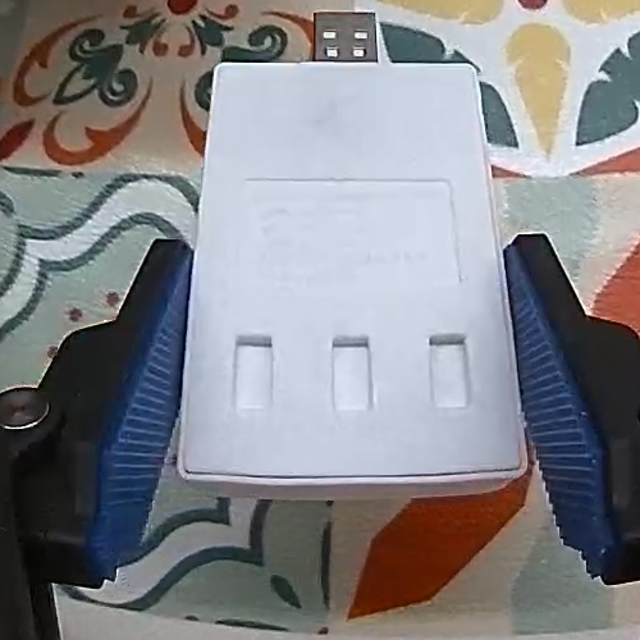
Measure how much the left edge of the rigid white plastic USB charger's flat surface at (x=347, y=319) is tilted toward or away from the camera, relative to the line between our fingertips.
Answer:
away by 1 degree
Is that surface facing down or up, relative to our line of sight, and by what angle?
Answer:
up by 18 degrees
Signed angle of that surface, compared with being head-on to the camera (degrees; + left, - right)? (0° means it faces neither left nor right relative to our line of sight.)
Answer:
1
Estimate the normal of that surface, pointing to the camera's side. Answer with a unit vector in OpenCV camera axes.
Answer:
x=-0.04, y=-0.31, z=-0.95
